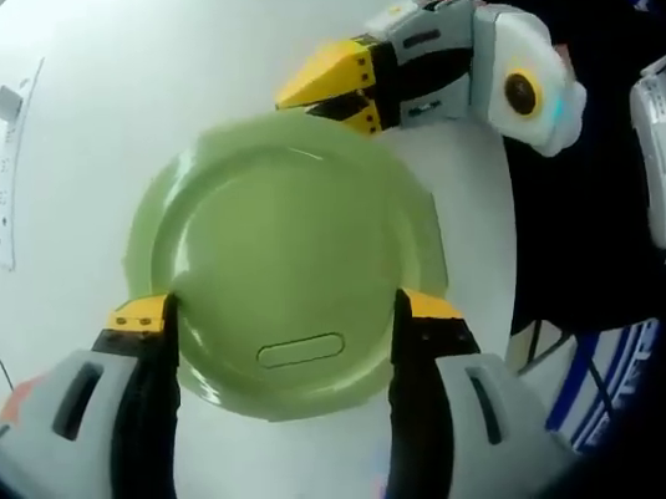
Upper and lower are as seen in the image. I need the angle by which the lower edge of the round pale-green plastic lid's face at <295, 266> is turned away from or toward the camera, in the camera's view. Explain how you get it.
Normal (right, down, forward): x=0.19, y=0.13, z=-0.97
Result: 11 deg away from the camera
